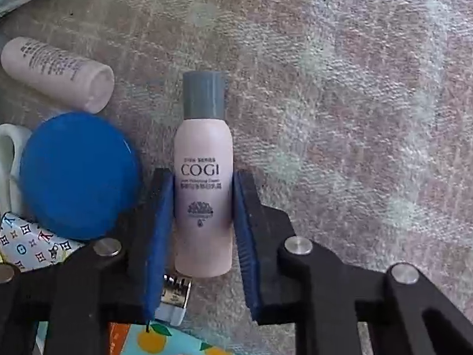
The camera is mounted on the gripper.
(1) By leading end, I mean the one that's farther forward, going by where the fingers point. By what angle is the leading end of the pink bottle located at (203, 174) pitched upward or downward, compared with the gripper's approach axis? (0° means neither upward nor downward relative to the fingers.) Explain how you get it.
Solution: Ends: upper (202, 71); lower (205, 277)
Axis, lower to upper (right, down, forward): x=-0.02, y=-1.00, z=-0.05
Fingers: x=-0.09, y=-0.49, z=0.87
Result: Up by 63°
